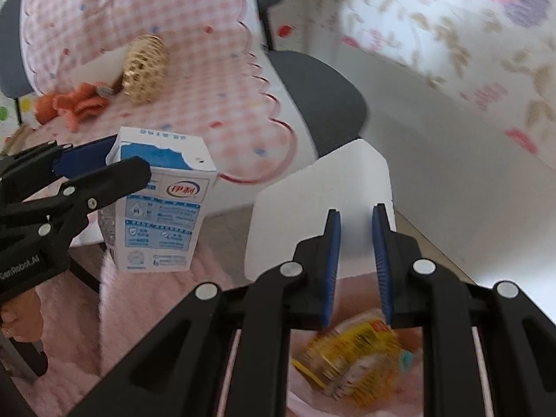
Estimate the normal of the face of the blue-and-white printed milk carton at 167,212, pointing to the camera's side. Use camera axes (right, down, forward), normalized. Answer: (0.31, 0.71, -0.63)
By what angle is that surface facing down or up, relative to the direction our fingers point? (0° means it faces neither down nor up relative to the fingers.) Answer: Down by 26°.
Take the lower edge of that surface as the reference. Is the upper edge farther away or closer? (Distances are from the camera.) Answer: Closer.
